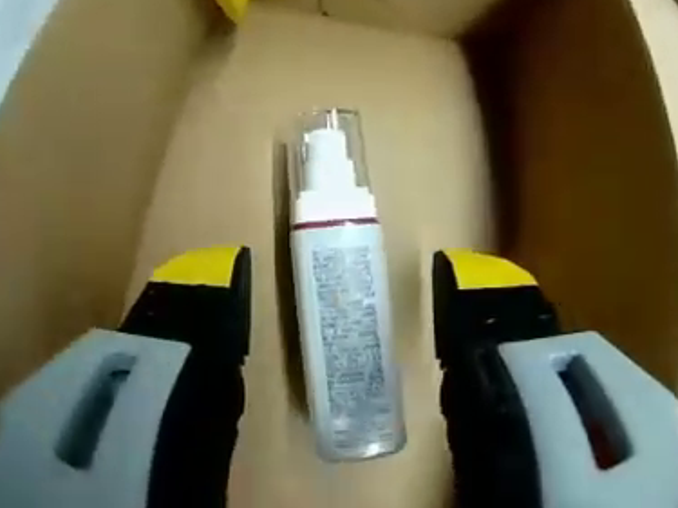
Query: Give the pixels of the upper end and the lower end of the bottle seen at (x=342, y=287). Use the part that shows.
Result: (x=323, y=110) and (x=362, y=458)
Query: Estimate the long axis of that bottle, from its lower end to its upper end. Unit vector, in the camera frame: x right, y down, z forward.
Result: [-0.11, -0.99, 0.06]
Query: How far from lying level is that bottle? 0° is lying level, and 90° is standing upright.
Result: 1 degree
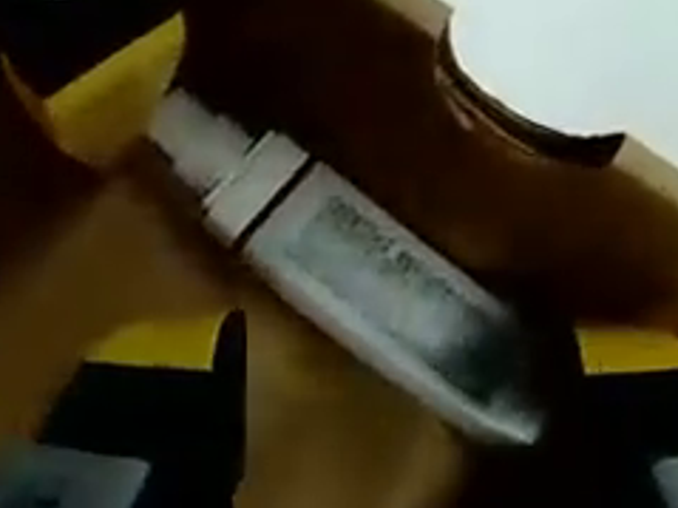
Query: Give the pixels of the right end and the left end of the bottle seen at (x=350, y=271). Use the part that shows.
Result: (x=549, y=423) and (x=164, y=101)
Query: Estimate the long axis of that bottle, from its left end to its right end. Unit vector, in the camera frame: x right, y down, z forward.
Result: [0.76, 0.66, 0.01]
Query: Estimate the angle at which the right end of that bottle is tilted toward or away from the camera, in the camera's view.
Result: Away from the camera by 3 degrees
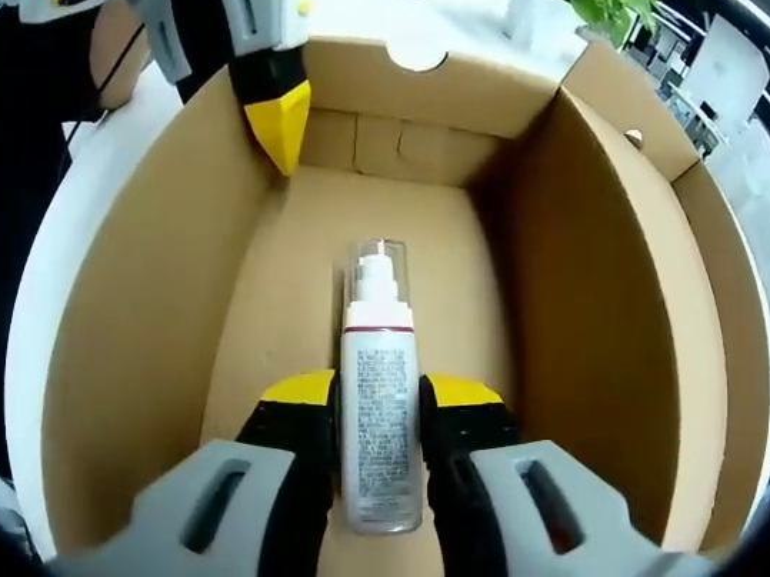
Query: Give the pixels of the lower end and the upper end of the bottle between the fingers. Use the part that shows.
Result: (x=380, y=533) and (x=377, y=240)
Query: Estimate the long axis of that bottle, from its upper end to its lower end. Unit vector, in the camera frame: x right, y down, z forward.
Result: [0.03, 0.85, -0.52]
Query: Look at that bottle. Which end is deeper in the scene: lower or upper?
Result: The upper end
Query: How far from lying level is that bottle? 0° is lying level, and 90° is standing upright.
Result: 8 degrees
